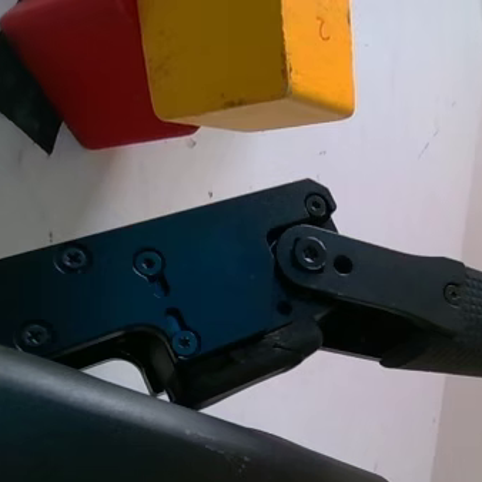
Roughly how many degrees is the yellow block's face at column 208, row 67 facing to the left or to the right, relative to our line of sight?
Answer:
33 degrees left
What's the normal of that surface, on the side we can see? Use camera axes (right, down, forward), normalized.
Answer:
(-0.50, 0.11, -0.86)
